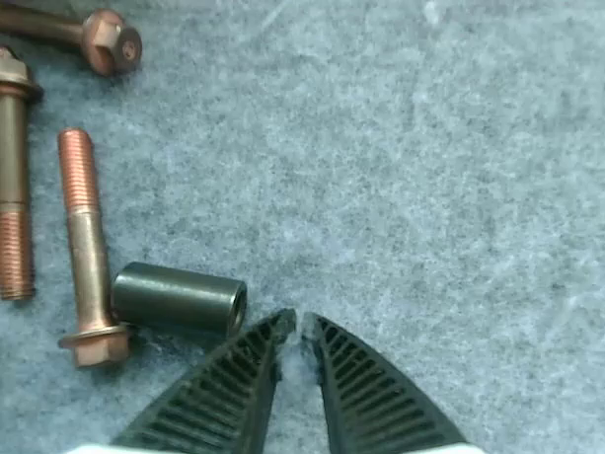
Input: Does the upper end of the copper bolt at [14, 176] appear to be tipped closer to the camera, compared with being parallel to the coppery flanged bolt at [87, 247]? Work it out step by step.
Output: Ends: upper [16, 48]; lower [15, 299]
Axis, lower to upper (right, down, forward): x=-0.05, y=-1.00, z=0.09
Other ends: upper [74, 128]; lower [99, 365]
Other axis, lower to upper: x=-0.21, y=-0.94, z=0.27
Result: Yep.
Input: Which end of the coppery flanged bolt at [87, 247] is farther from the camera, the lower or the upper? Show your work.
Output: Ends: lower [99, 365]; upper [74, 128]
Axis, upper to lower (right, down, forward): x=0.21, y=0.94, z=-0.27
Result: Upper.
